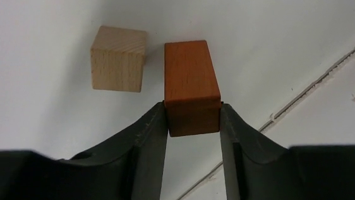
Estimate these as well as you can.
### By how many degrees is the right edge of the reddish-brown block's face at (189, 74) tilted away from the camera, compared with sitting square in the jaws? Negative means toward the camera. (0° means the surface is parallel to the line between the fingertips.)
-1

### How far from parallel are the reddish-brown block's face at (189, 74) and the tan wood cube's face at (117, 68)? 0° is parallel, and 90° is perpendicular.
87°

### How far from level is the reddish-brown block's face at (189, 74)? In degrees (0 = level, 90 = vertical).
87°

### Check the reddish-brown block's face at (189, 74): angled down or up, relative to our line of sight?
up

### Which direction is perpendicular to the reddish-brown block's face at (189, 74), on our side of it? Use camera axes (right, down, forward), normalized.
x=-0.10, y=-0.71, z=-0.70

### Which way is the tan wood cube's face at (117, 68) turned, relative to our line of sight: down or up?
down

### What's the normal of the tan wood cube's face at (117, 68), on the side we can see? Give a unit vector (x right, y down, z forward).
x=0.03, y=0.66, z=-0.75

